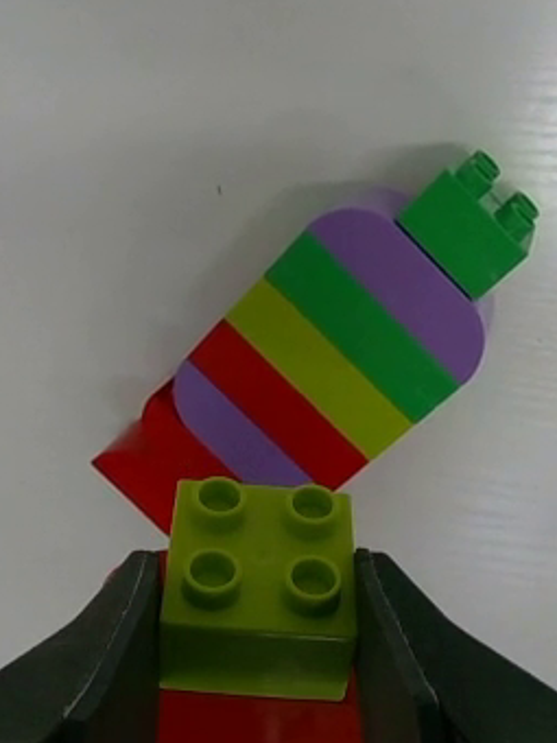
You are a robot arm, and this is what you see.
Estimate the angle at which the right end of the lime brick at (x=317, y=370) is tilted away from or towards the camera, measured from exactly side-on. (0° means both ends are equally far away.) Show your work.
Ends: right (x=394, y=442); left (x=241, y=298)
Axis, left to right (right, down, forward): [0.73, 0.68, 0.03]
Result: 4 deg away.
